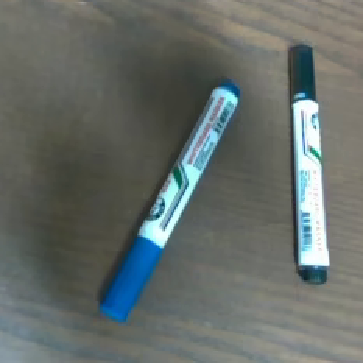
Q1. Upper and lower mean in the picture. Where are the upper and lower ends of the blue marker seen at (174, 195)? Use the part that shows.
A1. (232, 83) and (110, 318)

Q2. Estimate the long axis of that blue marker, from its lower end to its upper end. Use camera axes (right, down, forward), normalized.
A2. x=0.45, y=-0.85, z=0.27

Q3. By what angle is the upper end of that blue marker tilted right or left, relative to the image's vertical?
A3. right by 27°

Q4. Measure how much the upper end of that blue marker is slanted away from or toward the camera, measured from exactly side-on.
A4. away from the camera by 15°

